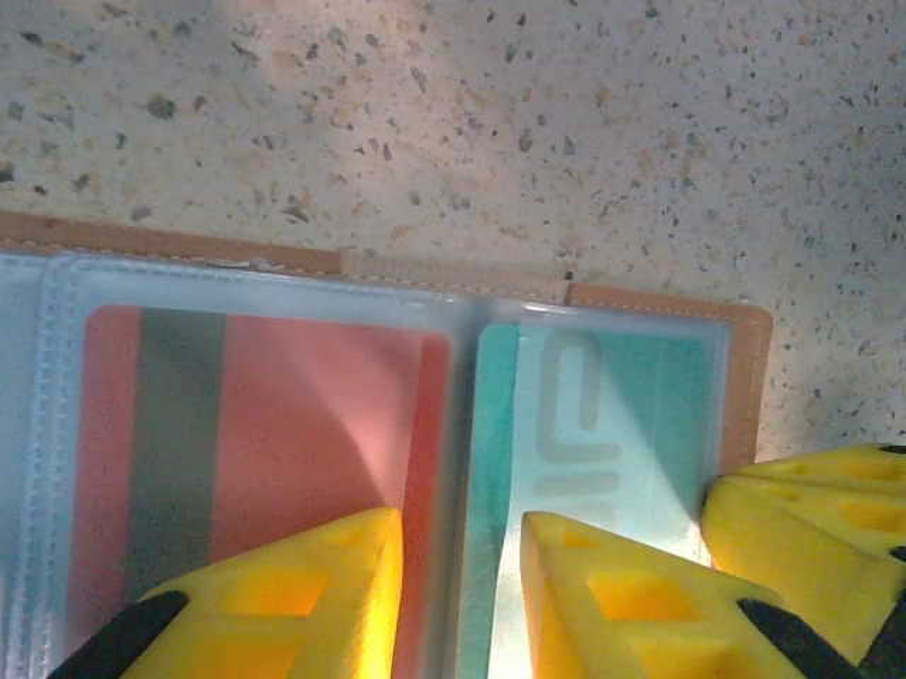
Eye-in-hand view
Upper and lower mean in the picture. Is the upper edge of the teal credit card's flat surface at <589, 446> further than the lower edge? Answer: Nope
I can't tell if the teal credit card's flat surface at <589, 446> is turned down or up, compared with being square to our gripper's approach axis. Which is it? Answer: Up
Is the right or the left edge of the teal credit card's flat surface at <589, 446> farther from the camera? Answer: The right edge
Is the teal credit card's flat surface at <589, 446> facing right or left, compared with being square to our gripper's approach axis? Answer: Right
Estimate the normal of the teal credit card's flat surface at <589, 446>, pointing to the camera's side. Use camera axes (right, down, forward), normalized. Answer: (0.36, 0.07, -0.93)
